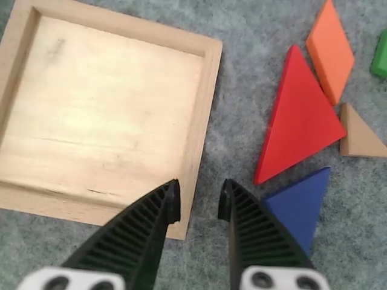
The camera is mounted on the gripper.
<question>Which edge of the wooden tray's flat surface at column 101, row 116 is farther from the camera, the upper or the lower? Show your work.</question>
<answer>Normal (right, down, forward): x=0.14, y=-0.14, z=-0.98
Result: upper</answer>
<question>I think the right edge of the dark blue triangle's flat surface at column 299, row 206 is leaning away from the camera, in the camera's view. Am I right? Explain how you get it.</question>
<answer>Normal (right, down, forward): x=0.13, y=-0.14, z=-0.98
Result: yes</answer>
